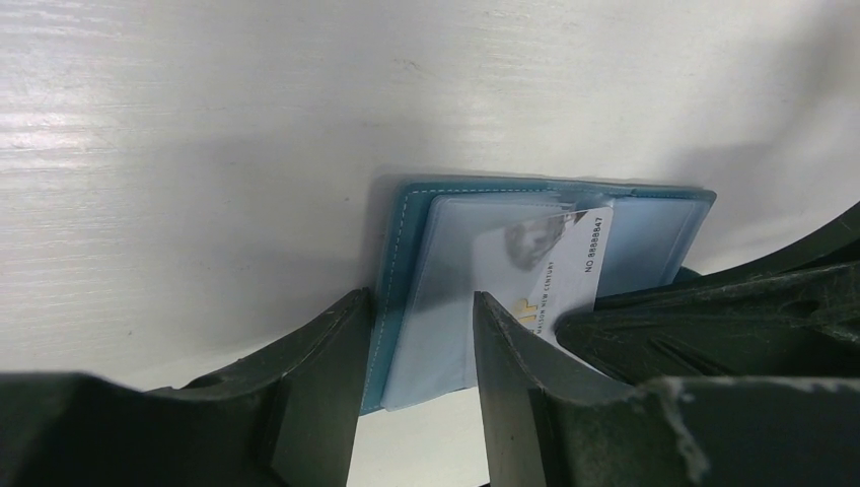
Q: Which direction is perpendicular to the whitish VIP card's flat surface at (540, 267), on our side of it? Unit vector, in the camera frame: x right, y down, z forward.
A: x=0.33, y=0.52, z=-0.79
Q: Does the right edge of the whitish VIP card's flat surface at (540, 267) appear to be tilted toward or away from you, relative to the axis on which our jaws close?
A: away from me
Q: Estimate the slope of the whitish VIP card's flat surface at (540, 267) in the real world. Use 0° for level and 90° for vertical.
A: 4 degrees
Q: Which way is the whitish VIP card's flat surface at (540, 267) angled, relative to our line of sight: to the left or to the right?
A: to the right
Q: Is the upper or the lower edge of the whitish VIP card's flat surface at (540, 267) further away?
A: the lower edge
